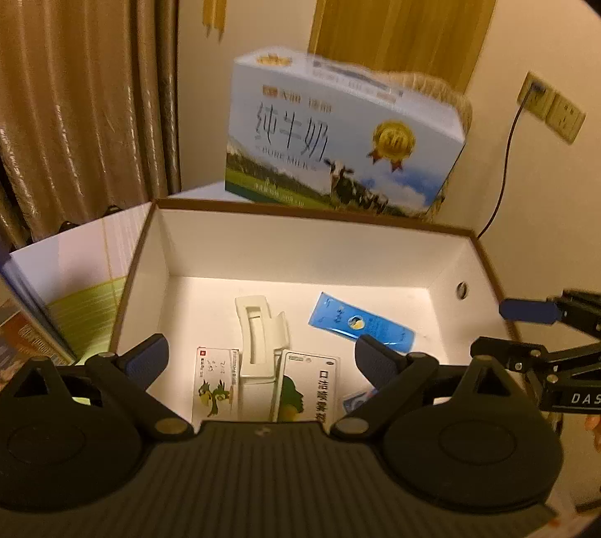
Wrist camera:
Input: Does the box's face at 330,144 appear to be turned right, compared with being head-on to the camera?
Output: Nope
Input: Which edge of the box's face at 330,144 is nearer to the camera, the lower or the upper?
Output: Upper
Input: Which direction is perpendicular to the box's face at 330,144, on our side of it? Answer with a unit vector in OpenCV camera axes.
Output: [-0.34, 0.67, -0.65]
